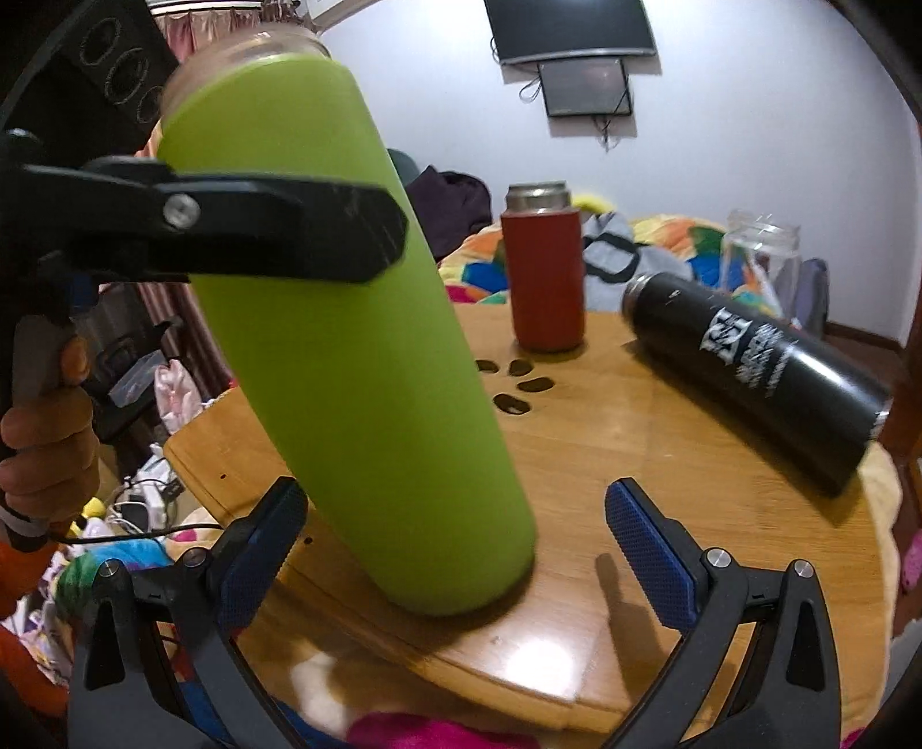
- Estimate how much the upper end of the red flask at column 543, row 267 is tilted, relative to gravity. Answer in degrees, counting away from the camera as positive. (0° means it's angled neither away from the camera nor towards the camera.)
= 0
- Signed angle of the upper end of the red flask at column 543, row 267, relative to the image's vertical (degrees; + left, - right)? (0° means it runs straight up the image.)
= 4
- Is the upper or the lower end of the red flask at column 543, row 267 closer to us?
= Upper.
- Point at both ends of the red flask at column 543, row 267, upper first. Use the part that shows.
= column 536, row 182 and column 547, row 354
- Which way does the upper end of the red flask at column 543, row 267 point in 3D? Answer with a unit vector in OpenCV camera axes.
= x=-0.13, y=-0.86, z=-0.49
